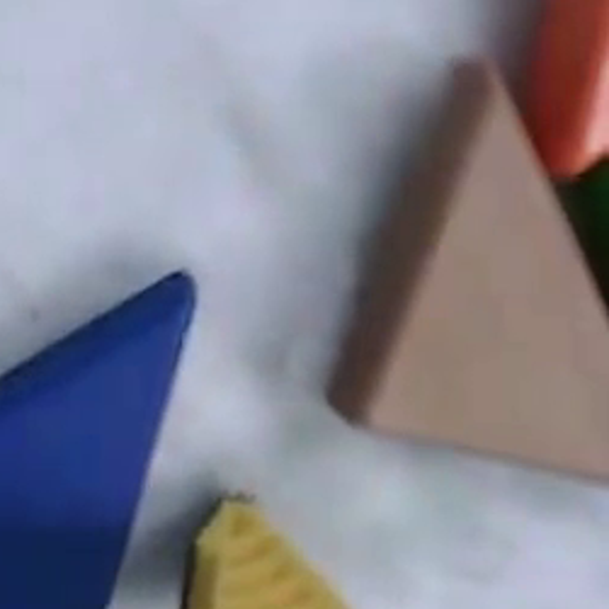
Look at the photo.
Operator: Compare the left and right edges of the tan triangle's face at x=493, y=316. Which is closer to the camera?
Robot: left
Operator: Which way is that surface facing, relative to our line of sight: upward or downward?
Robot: down
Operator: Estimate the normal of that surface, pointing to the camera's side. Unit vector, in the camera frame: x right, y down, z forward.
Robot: [0.35, 0.36, -0.87]
